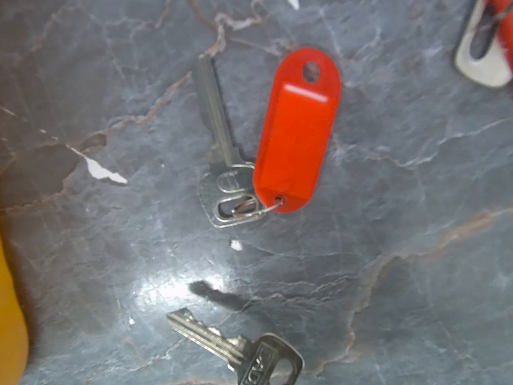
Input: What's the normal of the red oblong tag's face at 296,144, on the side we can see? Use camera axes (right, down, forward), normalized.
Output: x=-0.11, y=0.12, z=-0.99
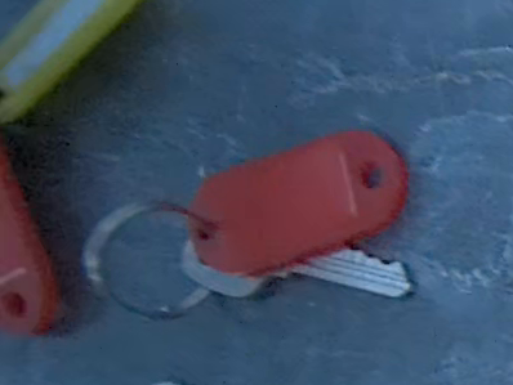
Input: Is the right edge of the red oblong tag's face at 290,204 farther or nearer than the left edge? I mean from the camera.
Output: Nearer.
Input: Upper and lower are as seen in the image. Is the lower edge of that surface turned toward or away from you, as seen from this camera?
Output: Toward me.
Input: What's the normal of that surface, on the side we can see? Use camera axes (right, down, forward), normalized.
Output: x=-0.74, y=-0.24, z=-0.63
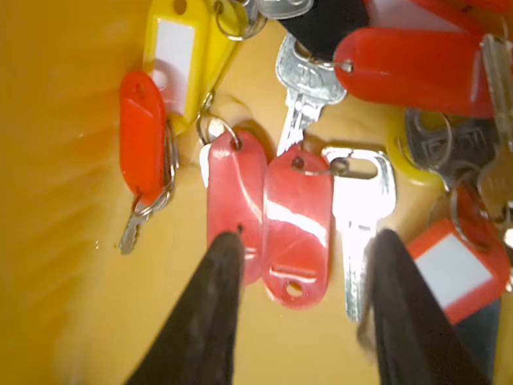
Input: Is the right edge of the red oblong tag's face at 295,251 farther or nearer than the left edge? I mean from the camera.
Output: Nearer.
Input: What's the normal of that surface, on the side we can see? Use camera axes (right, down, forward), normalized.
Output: x=-0.36, y=0.45, z=-0.82
